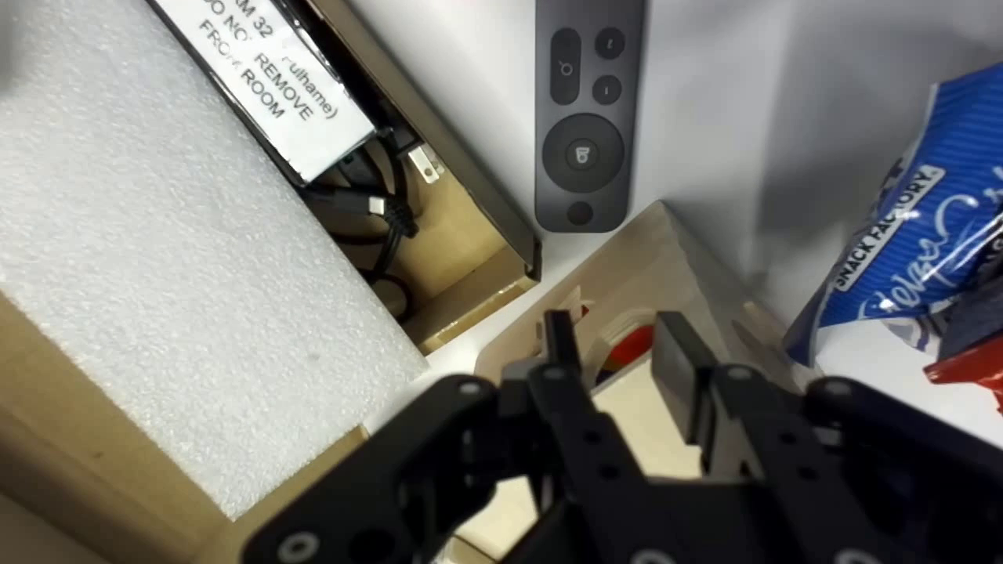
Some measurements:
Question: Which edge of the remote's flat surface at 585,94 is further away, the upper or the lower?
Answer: the lower edge

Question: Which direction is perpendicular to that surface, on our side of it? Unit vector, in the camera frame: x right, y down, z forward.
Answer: (-0.08, 0.51, -0.86)

